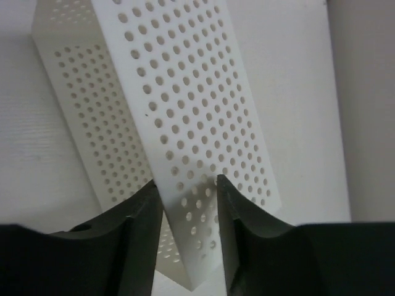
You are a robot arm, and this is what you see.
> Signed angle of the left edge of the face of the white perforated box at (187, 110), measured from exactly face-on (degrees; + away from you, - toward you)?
-38
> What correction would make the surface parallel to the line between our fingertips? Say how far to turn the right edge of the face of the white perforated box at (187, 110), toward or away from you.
Turn it 41° toward me
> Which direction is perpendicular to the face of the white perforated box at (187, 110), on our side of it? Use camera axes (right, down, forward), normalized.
[0.64, -0.05, -0.77]
